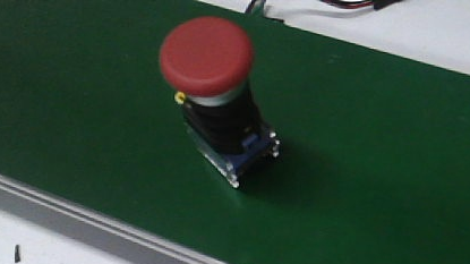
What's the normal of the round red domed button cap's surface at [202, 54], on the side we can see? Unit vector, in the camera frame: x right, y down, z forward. [-0.19, -0.56, -0.80]
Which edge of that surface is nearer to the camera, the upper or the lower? The lower edge
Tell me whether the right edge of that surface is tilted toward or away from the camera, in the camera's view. Toward the camera
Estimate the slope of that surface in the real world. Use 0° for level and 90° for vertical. 2°
